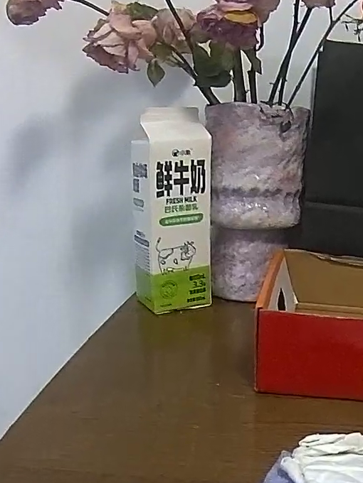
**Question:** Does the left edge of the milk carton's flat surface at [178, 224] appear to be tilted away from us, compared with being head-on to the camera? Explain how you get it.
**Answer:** Normal (right, down, forward): x=0.36, y=0.17, z=-0.92
Result: no

